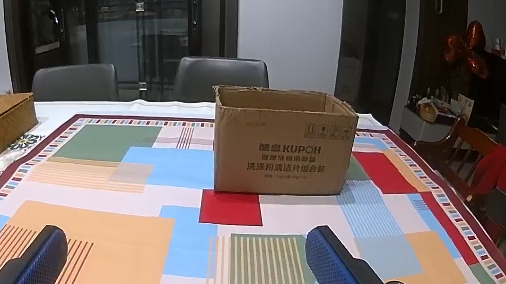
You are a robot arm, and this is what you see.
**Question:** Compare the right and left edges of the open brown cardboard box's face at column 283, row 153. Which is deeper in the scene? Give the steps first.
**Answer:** Normal (right, down, forward): x=0.10, y=0.42, z=-0.90
Result: the right edge

